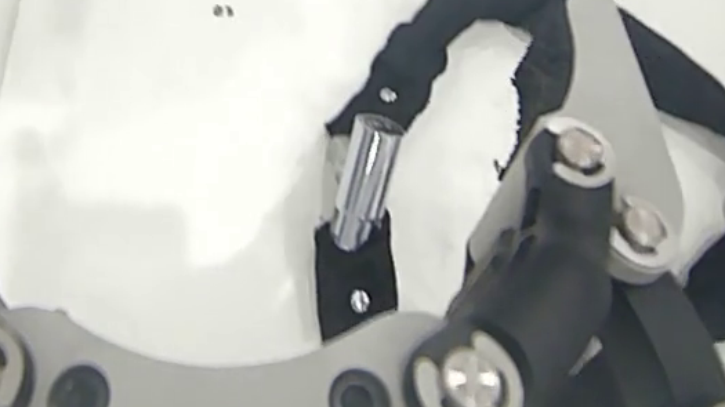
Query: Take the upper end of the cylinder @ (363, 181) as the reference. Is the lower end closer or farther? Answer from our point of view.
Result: Farther.
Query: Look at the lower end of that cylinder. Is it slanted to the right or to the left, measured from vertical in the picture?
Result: Left.
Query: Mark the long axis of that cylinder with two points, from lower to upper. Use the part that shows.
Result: (344, 250) and (380, 116)
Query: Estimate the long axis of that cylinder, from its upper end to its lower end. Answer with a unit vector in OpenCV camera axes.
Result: x=-0.28, y=0.91, z=0.29
